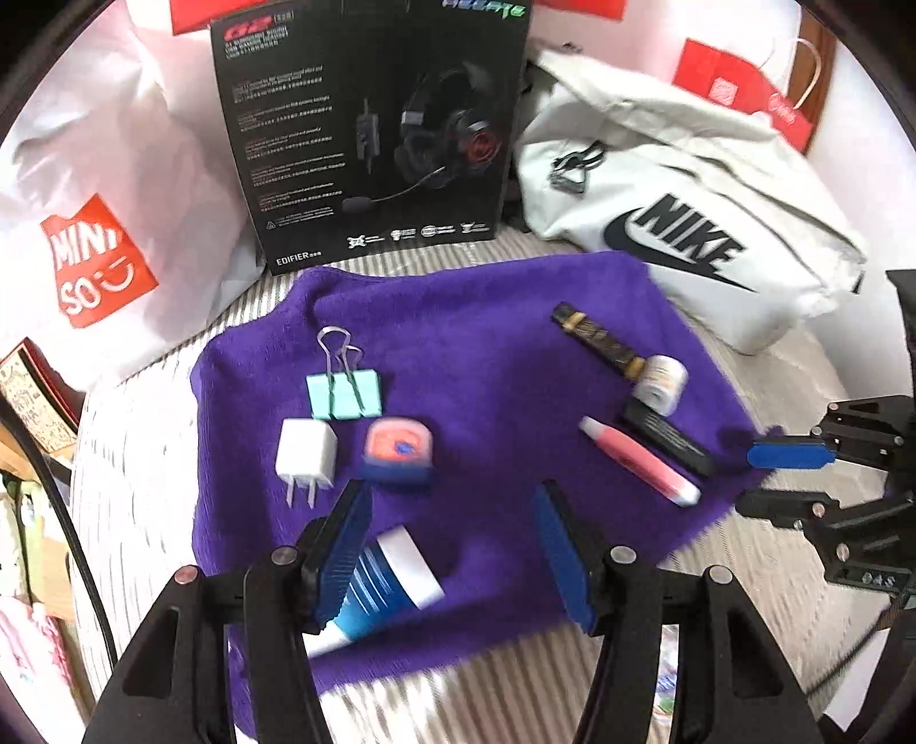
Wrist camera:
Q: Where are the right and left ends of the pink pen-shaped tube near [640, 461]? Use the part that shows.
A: [696, 503] and [582, 420]
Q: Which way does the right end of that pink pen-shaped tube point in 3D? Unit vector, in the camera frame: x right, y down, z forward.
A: [0.79, 0.53, -0.31]
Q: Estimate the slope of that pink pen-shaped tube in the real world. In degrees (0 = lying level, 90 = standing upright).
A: 0°.
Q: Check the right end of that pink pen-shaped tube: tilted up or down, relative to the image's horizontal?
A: Down.
